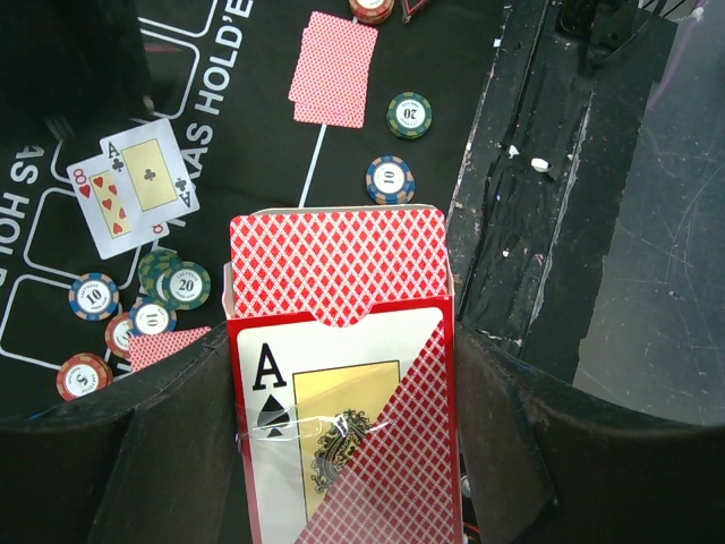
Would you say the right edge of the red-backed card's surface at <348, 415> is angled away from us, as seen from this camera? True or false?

true

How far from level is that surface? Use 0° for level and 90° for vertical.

6 degrees

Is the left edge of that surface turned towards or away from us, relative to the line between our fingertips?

towards us

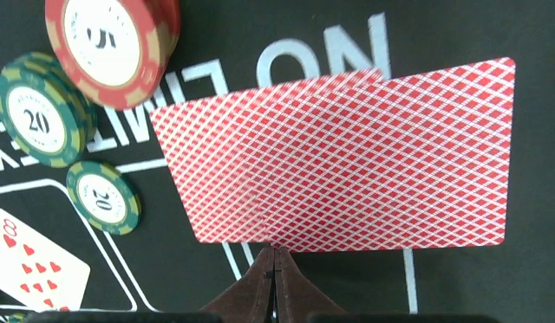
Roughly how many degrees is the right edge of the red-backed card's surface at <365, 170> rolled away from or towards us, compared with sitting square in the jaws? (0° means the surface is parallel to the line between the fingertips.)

16 degrees towards us

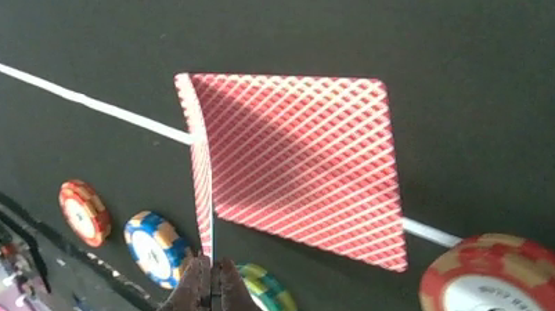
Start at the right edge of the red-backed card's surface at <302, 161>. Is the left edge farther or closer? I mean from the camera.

farther

